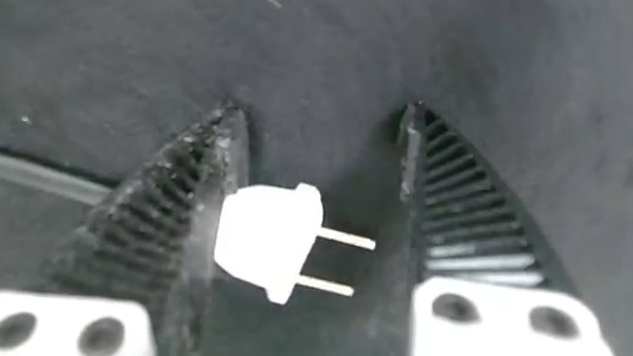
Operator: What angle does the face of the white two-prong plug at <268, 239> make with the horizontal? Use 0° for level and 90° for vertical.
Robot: 2°
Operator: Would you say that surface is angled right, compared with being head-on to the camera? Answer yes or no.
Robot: yes
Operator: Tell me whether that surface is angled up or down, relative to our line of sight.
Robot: down
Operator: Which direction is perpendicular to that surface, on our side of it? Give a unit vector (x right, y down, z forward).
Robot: (0.26, 0.53, -0.81)
